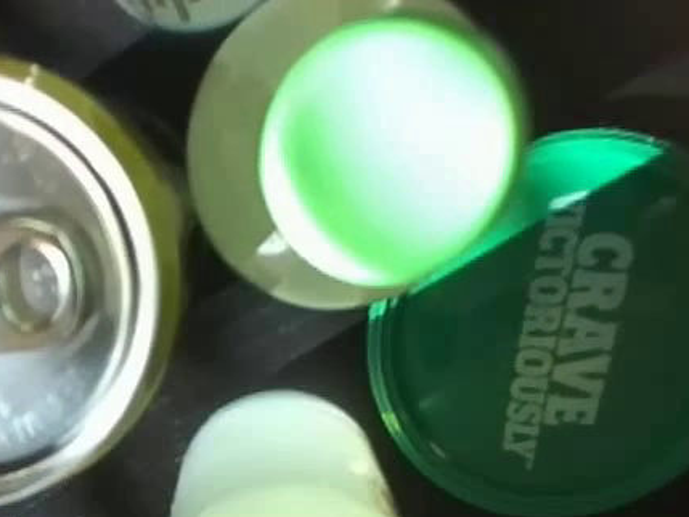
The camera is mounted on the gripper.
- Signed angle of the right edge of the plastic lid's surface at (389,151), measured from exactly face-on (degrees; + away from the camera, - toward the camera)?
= 3
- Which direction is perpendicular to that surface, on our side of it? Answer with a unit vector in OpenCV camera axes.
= [0.03, 0.12, -0.99]
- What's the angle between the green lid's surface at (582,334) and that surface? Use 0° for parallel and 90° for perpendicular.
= 3°.
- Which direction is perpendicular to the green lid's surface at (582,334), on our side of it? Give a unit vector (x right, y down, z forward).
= [0.05, 0.07, -1.00]
